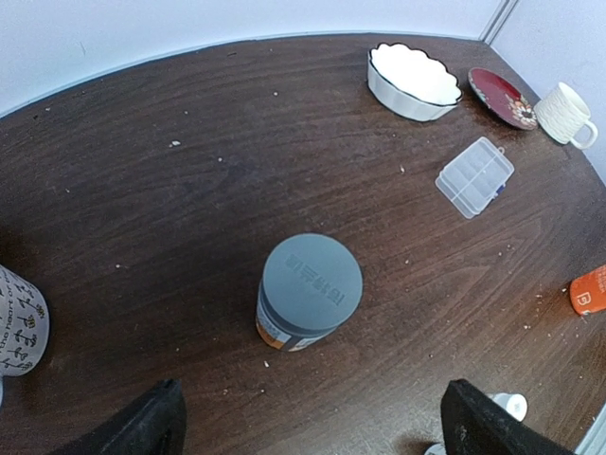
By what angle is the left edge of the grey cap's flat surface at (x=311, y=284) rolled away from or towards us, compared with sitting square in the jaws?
Towards by 11°.
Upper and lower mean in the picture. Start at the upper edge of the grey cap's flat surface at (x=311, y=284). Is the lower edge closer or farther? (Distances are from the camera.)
Closer.
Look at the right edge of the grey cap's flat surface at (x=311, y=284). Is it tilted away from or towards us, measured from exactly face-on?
Away.
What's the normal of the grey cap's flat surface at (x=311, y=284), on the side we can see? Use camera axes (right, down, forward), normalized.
(0.16, -0.44, -0.88)
